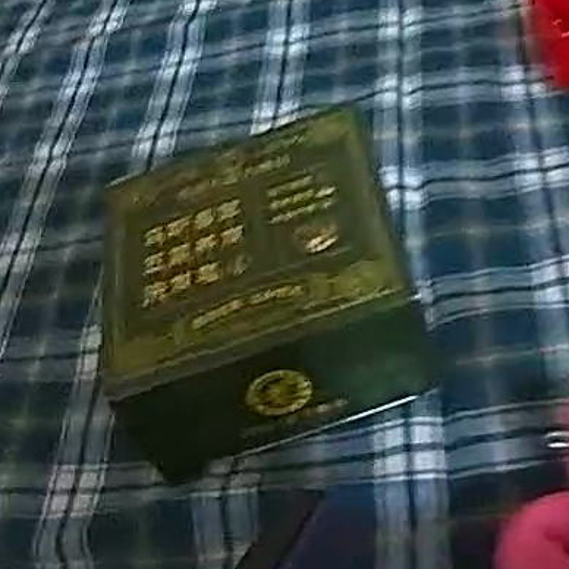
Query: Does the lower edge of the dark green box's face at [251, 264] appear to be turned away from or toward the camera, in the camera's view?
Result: toward the camera
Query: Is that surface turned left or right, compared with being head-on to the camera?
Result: left
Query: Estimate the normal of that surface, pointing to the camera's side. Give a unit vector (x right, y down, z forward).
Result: [-0.30, -0.65, -0.70]
